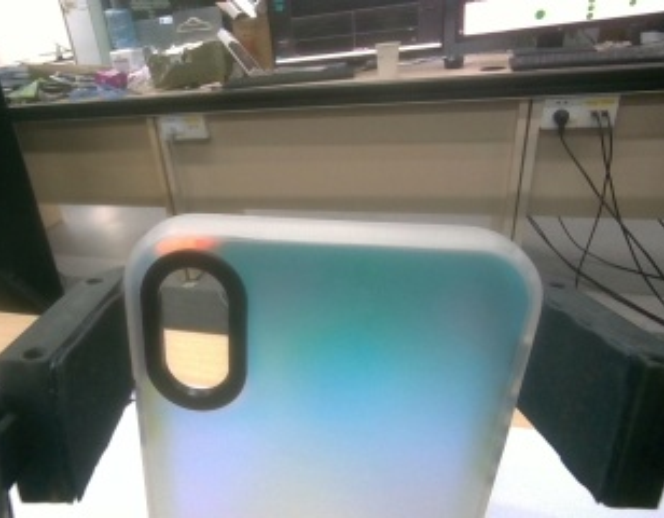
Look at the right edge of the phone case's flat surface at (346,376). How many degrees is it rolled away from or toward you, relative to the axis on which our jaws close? 3° toward me
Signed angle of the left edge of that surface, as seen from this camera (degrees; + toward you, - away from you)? 6
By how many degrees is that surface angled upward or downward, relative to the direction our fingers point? 2° downward
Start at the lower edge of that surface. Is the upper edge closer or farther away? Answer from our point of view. closer
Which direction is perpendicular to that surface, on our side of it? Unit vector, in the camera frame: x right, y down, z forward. x=0.06, y=0.33, z=-0.94
